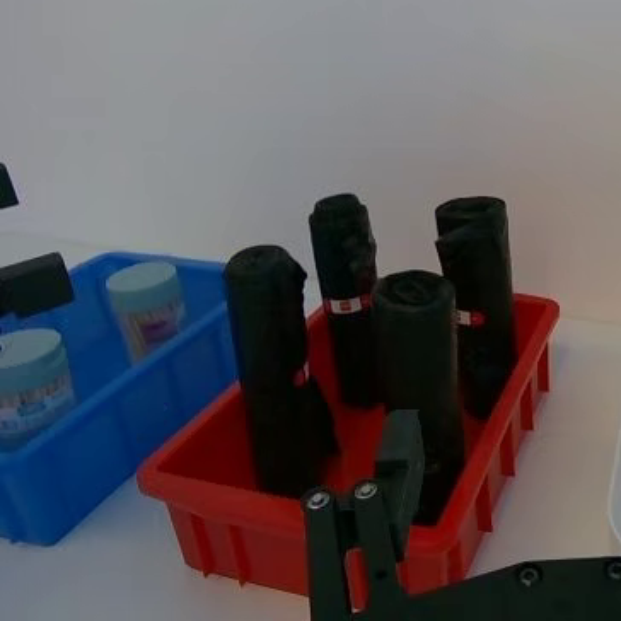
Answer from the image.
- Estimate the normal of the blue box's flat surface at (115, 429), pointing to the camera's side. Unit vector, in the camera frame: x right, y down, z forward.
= [0.84, 0.22, -0.49]
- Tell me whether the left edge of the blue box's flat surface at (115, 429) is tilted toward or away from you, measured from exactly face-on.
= toward
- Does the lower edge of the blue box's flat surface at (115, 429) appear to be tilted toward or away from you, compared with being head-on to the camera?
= away
